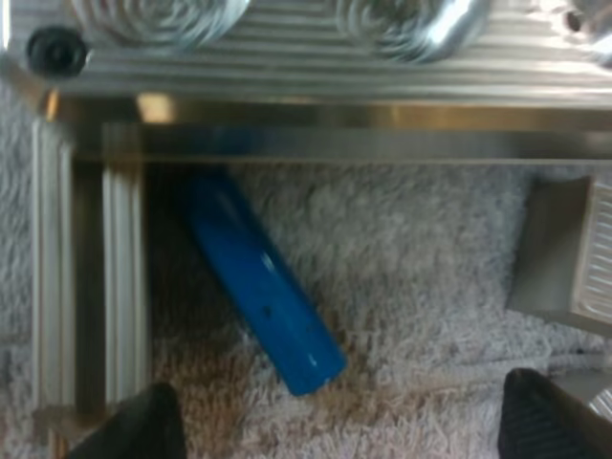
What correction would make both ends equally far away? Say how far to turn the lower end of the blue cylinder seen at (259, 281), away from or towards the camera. Turn it 2 degrees away from the camera.
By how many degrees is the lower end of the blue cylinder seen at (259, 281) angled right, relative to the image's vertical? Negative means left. 31
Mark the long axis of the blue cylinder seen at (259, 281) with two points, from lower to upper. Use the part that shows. (322, 385) and (195, 177)
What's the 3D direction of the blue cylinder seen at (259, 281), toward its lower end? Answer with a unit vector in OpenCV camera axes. x=0.52, y=0.85, z=-0.07
